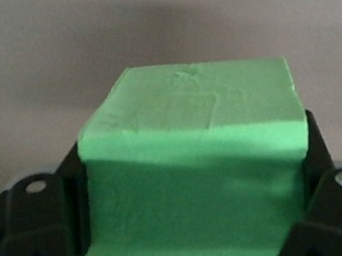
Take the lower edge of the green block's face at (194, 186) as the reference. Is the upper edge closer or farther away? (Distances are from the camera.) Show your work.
Normal (right, down, forward): (-0.13, 0.36, -0.92)
Result: Closer
